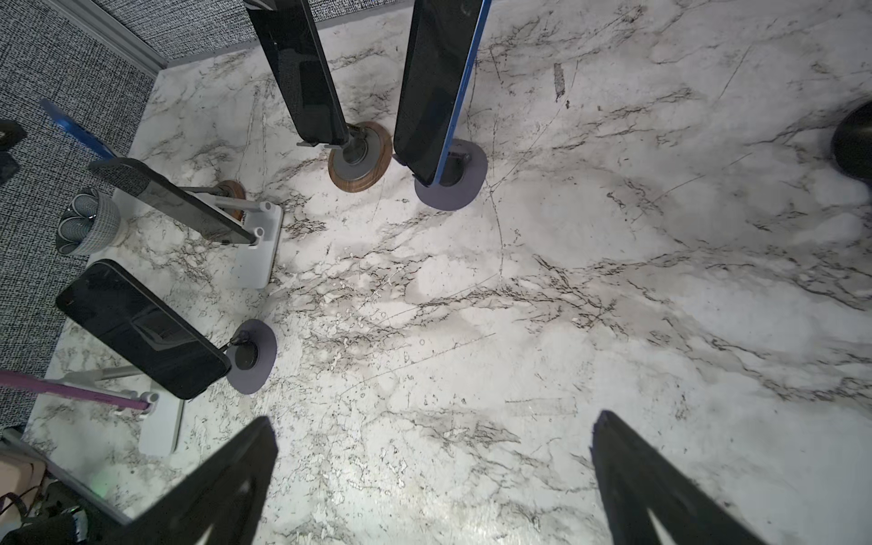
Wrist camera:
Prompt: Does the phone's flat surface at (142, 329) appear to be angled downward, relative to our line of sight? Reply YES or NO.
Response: YES

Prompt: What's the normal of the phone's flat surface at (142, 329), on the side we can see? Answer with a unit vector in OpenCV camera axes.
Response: (0.13, 0.38, -0.92)

